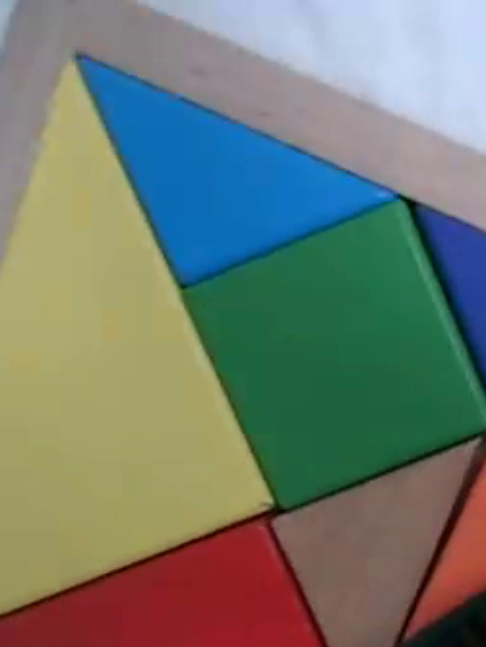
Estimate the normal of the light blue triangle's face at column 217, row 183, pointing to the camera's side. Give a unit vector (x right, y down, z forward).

[-0.38, -0.03, -0.92]

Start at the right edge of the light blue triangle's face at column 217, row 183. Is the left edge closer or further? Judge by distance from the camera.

Further.

